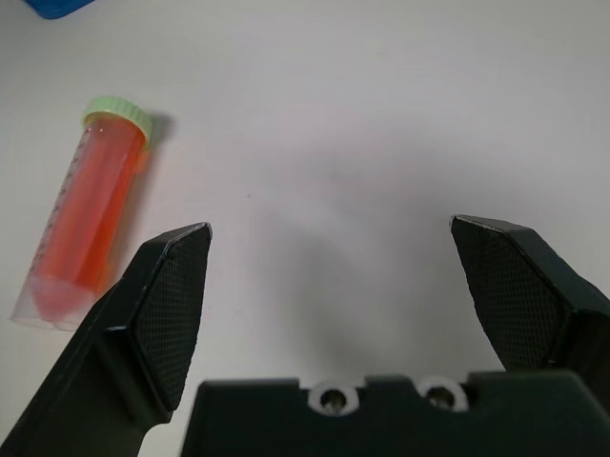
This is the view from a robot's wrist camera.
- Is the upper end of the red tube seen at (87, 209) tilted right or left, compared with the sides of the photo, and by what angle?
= 19° right
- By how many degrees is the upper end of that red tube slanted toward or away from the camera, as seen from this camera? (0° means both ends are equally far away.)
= 23° away
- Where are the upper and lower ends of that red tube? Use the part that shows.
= (126, 99) and (46, 327)
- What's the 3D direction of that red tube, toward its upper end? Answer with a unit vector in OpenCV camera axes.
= (0.07, -0.90, 0.42)
